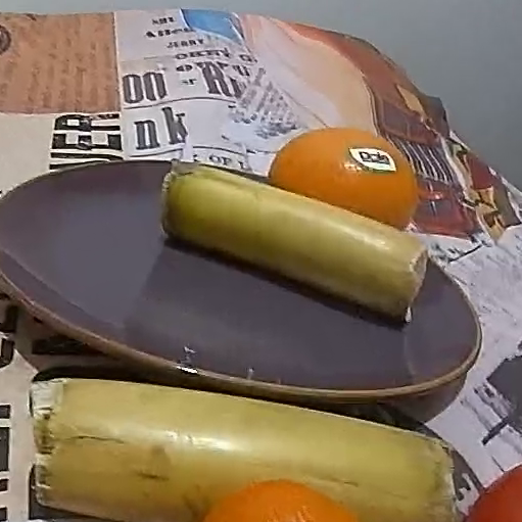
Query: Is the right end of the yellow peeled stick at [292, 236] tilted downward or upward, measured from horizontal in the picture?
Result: downward
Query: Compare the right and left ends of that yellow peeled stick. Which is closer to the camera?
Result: the right end
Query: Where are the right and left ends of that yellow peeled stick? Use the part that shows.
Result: [419, 290] and [161, 192]
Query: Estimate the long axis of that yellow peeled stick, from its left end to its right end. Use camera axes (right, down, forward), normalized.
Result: x=0.91, y=0.36, z=-0.21
